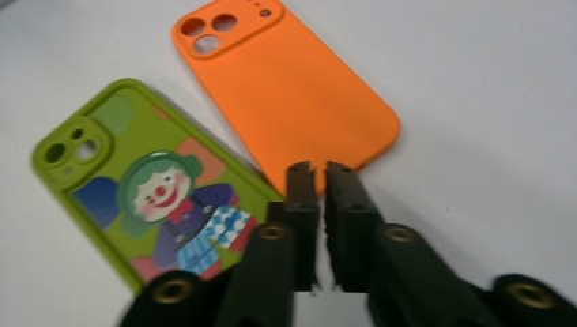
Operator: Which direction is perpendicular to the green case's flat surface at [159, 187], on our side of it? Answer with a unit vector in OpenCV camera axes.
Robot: (-0.11, -0.39, -0.91)
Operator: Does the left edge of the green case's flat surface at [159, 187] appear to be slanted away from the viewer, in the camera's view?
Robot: Yep
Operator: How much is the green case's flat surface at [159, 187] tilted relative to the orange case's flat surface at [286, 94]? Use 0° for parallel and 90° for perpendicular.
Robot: 1°
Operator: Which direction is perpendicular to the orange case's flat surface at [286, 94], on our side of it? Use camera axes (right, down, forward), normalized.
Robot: (-0.11, -0.38, -0.92)
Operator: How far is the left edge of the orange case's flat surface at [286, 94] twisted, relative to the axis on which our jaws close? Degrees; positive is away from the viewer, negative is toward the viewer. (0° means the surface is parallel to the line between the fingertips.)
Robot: 7
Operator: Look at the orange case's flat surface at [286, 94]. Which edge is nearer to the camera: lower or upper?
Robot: The lower edge
